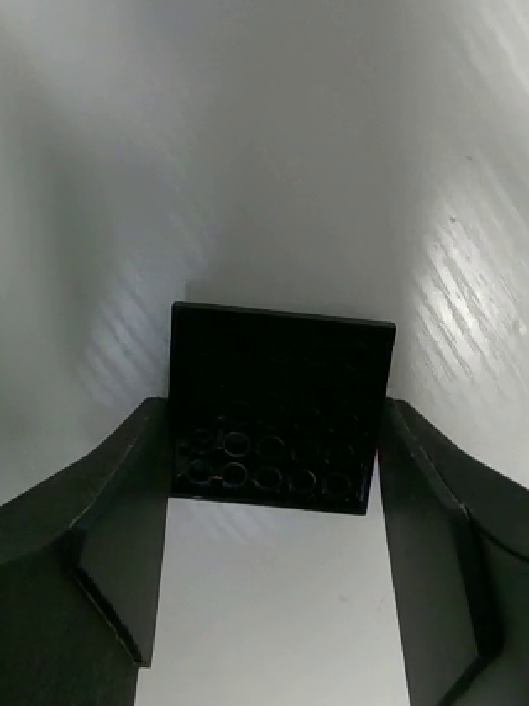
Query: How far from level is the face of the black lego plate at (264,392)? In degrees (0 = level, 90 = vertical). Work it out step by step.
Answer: Normal (right, down, forward): [-0.03, 0.31, -0.95]
Up: [-0.05, 0.41, -0.91]
Result: 6 deg
